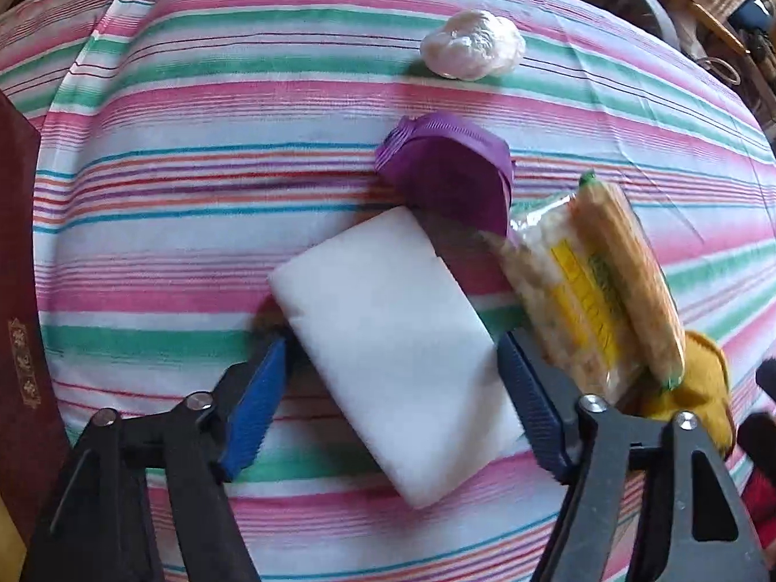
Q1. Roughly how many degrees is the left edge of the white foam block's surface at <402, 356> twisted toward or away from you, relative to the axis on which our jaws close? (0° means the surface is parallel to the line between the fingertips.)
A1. Toward me by 10°

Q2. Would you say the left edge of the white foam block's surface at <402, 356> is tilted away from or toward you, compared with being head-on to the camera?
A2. Toward me

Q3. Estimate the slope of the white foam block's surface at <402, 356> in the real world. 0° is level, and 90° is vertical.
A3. 2°

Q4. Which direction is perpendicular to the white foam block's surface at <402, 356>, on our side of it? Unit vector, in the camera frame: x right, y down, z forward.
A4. [0.16, -0.17, -0.97]

